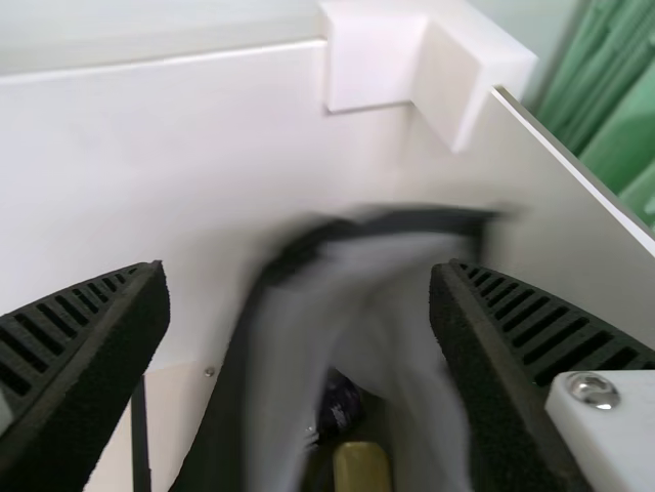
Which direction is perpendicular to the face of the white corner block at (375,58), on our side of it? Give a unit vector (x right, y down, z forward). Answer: [0.08, 0.88, -0.47]
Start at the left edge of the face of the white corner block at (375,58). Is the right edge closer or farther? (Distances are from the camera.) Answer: Farther.
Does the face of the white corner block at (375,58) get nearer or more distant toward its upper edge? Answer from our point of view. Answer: Nearer.
